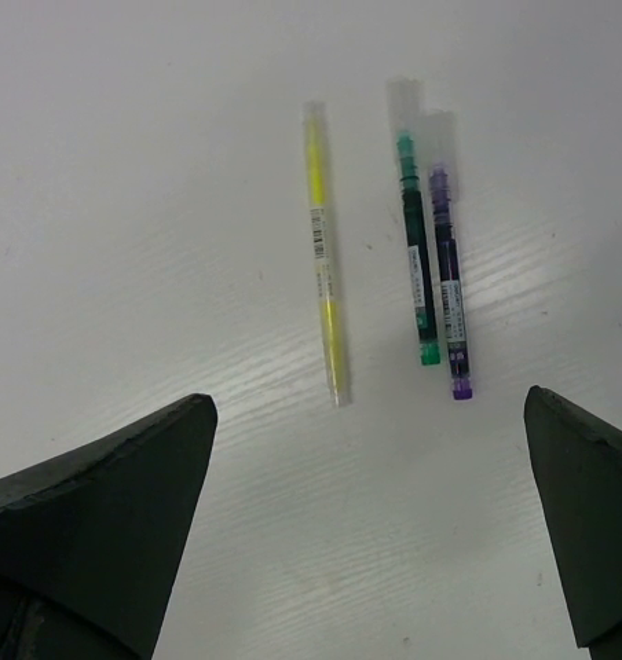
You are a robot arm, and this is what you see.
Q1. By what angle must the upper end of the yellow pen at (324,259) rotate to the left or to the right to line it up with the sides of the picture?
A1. Turn it right by 6 degrees.

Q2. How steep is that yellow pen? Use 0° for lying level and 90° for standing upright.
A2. 0 degrees.

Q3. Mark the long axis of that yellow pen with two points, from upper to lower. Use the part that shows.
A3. (309,102) and (339,406)

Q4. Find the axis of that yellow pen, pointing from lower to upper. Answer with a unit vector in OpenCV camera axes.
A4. (-0.10, -0.99, 0.03)

